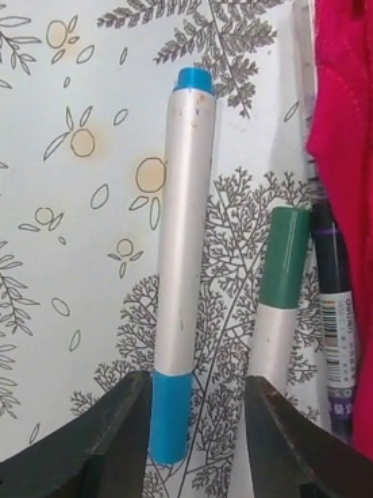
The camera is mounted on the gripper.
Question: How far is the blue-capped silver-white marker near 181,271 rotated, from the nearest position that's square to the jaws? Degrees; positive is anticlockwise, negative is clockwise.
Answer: -6

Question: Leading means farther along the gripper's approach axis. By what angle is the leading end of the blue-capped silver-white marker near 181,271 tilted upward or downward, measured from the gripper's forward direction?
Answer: Up by 47 degrees

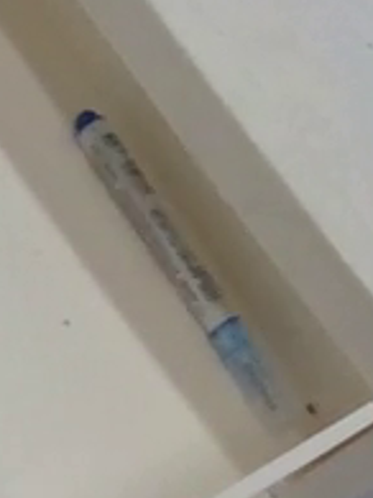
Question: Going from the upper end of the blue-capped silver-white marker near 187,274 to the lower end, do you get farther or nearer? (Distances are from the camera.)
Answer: Nearer

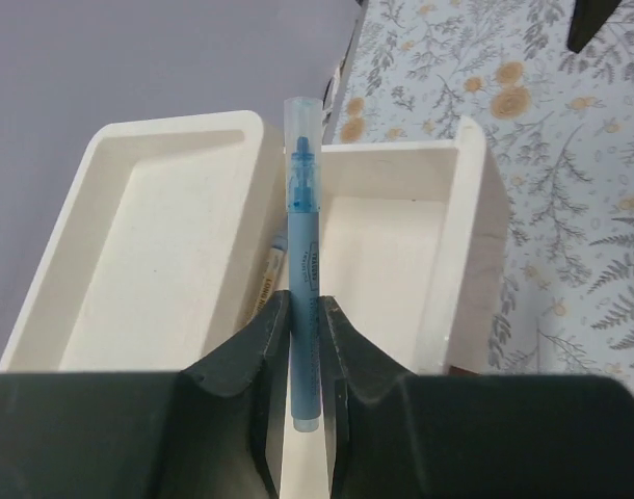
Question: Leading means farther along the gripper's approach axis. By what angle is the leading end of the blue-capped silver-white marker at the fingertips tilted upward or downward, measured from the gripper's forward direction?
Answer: Up by 42 degrees

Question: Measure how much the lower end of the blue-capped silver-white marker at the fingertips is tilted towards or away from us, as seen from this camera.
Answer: Away by 4 degrees

